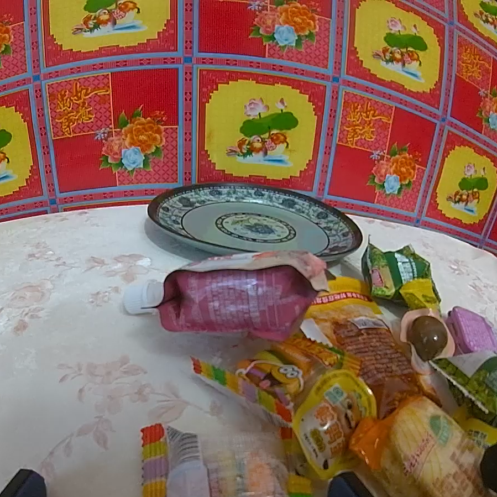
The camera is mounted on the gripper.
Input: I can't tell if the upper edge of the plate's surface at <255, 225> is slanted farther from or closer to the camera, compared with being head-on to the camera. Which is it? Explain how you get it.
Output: Normal (right, down, forward): (0.12, -0.89, -0.44)
Result: Farther
